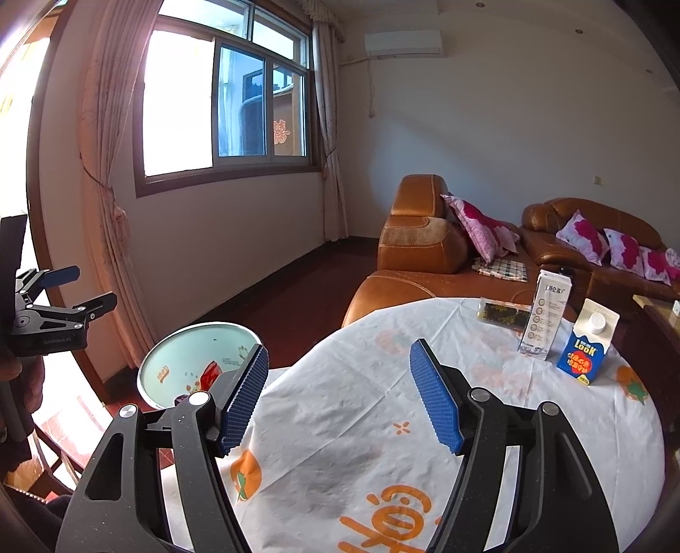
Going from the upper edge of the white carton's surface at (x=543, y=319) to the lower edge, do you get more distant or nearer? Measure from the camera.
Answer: More distant
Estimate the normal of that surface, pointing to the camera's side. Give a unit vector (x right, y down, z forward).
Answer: [-0.68, 0.27, -0.68]
